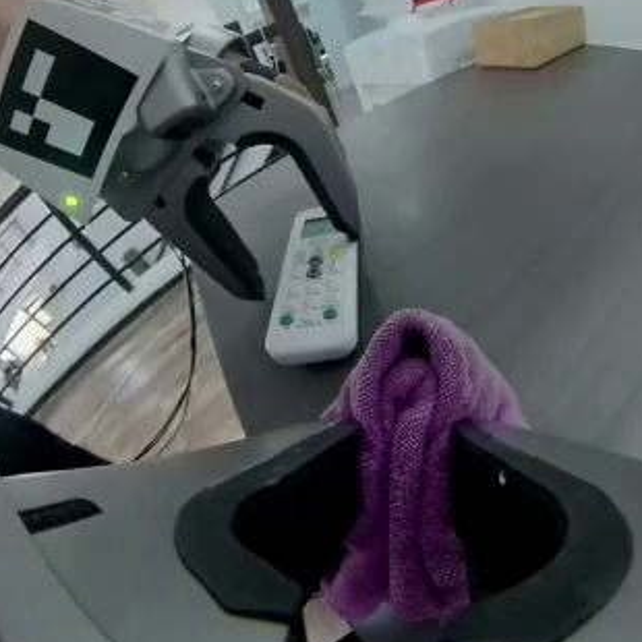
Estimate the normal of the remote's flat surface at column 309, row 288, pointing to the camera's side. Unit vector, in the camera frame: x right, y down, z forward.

x=-0.32, y=-0.55, z=-0.77

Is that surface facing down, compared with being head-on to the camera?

no

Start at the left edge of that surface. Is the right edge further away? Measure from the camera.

no

